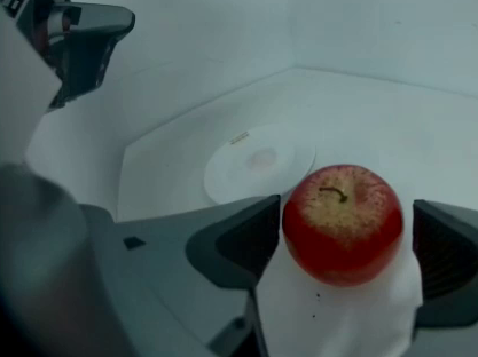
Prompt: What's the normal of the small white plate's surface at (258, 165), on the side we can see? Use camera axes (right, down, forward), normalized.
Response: (-0.39, -0.61, -0.69)

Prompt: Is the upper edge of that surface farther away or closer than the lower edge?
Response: Farther away.

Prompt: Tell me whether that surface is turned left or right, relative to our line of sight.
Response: Left.

